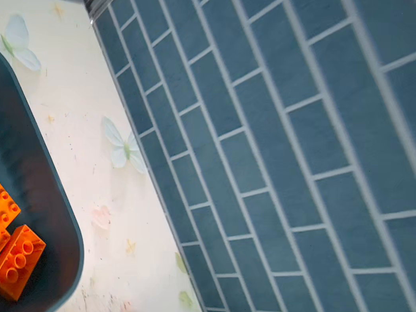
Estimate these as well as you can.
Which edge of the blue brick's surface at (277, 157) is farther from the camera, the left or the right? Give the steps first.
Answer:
Normal (right, down, forward): [-0.31, 0.19, -0.93]
Result: the left edge
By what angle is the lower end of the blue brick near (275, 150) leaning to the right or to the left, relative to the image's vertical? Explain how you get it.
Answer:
Ends: lower (304, 225); upper (248, 79)
Result: to the right by 21 degrees
